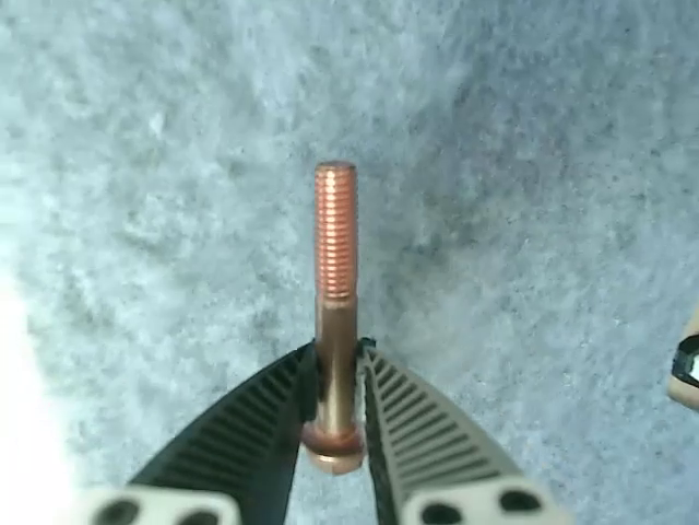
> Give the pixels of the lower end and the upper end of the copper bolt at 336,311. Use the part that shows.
335,473 and 336,161
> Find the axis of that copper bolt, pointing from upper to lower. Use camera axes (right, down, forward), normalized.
x=-0.01, y=0.95, z=0.30
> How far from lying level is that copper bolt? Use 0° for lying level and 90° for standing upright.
10 degrees
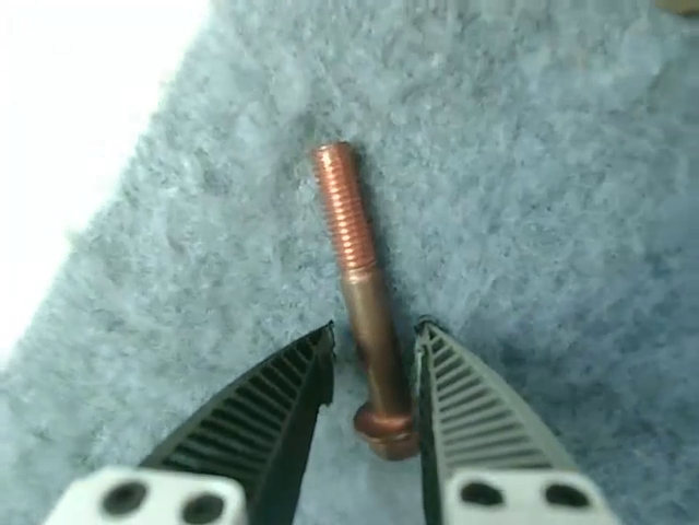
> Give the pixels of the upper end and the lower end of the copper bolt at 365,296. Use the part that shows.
333,142 and 399,459
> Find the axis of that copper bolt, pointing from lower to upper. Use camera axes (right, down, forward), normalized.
x=-0.20, y=-0.95, z=-0.22
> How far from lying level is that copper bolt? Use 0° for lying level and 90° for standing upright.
6 degrees
